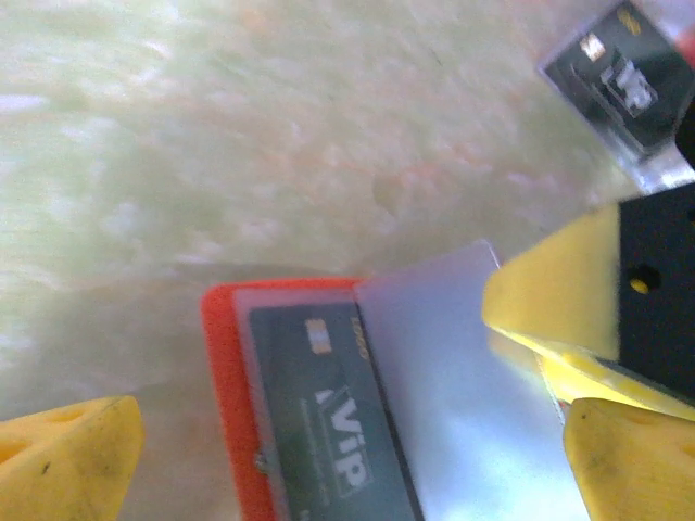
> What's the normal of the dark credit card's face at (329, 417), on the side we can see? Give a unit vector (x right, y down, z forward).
(0.65, -0.36, -0.67)
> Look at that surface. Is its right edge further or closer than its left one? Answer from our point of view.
Further
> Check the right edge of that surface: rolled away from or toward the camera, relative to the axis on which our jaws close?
Away
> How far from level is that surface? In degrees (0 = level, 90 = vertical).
22 degrees
